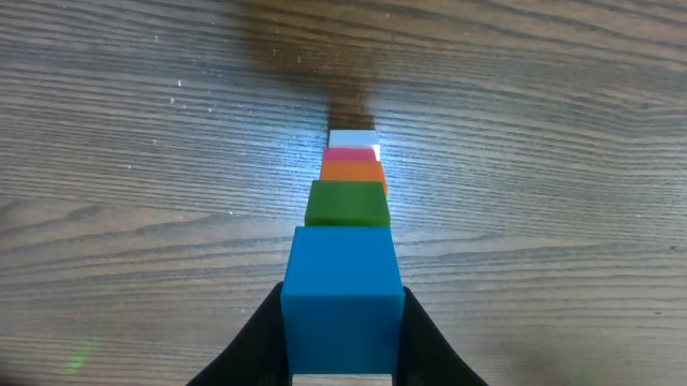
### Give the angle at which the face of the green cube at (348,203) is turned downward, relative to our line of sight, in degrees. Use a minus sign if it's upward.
-58

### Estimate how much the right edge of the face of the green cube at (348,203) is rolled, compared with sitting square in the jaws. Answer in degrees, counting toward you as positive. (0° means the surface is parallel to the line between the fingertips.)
1

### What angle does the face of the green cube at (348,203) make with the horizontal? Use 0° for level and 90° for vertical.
85 deg

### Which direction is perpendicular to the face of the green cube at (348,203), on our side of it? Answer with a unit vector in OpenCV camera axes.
x=0.00, y=-0.86, z=-0.51

